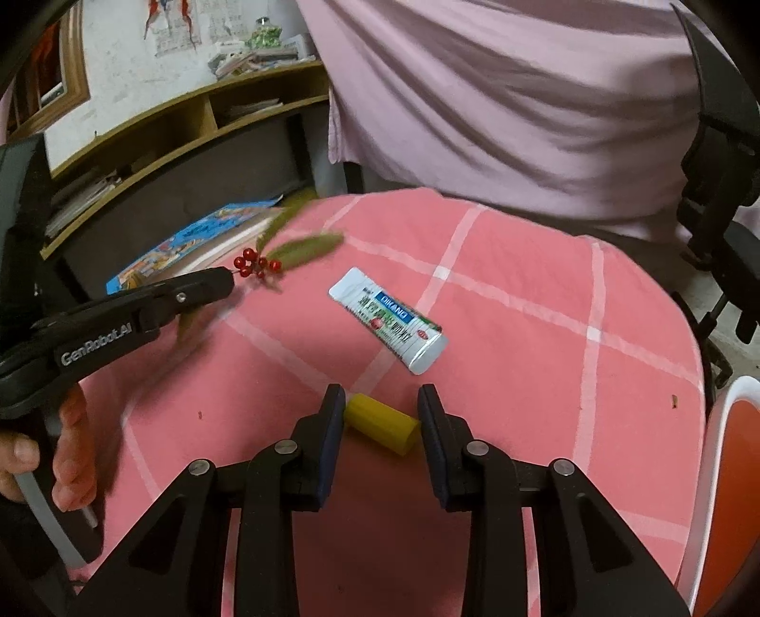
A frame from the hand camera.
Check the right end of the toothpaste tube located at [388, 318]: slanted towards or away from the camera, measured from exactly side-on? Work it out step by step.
Ends: right [435, 359]; left [340, 277]
Axis, left to right (right, down, forward): [0.60, 0.52, -0.61]
Result: towards
